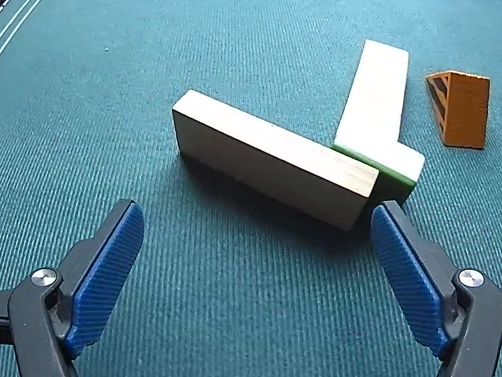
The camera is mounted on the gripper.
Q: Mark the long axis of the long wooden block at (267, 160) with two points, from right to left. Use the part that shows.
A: (364, 206) and (171, 111)
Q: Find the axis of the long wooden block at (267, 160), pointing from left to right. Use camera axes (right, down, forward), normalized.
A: (0.86, 0.45, -0.24)
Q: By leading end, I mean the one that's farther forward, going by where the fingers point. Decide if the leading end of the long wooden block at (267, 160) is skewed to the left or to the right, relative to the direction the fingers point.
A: left
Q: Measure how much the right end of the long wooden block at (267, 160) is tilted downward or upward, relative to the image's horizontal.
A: 26° down
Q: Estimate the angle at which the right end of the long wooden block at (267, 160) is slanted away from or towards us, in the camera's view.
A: 15° towards
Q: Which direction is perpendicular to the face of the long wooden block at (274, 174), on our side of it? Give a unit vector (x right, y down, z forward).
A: (-0.50, 0.71, -0.50)
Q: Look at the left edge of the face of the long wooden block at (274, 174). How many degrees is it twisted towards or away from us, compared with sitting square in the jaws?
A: 30° away
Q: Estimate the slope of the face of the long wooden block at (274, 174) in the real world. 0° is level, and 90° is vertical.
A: 89°
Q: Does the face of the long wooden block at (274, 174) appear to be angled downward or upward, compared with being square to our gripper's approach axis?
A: down
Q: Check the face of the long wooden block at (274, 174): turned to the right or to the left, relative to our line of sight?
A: left
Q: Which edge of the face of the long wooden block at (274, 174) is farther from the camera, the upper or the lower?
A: lower
